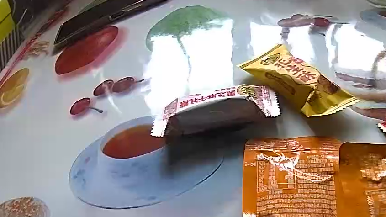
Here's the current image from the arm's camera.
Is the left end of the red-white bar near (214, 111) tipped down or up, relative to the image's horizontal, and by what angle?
down by 13 deg

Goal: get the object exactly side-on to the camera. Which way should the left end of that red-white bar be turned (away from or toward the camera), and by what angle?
turn it toward the camera by 2 deg

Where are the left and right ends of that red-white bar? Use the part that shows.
(150, 126) and (278, 98)

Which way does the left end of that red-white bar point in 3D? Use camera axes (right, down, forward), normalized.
(-0.97, 0.21, 0.11)

